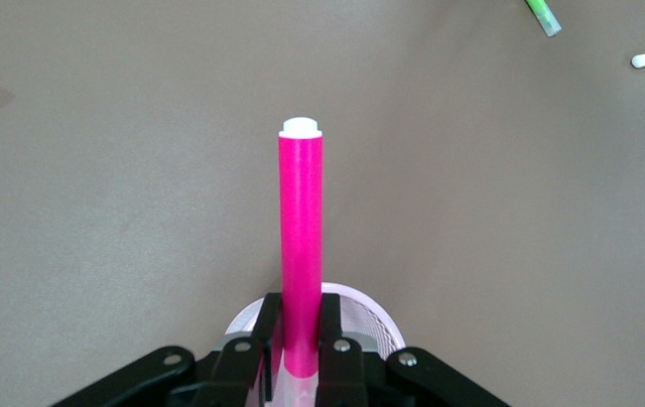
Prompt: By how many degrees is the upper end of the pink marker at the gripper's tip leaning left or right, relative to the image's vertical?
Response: 0 degrees

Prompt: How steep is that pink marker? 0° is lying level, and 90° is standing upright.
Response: 33 degrees

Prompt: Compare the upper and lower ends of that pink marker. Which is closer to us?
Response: upper

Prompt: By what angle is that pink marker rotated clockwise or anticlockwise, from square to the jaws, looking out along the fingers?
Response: 2 degrees clockwise

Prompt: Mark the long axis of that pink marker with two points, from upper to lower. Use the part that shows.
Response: x=301, y=117 and x=301, y=377

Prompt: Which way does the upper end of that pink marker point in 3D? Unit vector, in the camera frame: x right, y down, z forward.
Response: [0.01, -0.94, -0.34]

